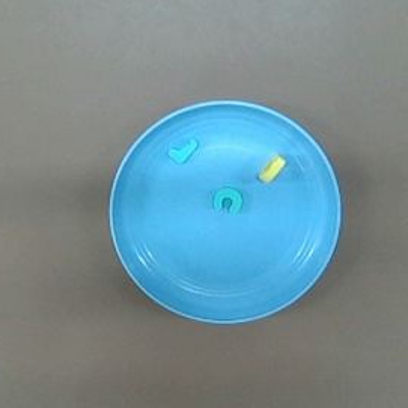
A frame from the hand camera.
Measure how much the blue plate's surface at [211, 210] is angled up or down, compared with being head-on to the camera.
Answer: down by 13°
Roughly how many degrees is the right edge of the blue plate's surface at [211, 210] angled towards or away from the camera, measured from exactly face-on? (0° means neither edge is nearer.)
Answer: 0°
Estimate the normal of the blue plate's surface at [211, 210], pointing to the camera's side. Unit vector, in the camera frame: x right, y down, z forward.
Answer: [-0.01, 0.22, -0.98]
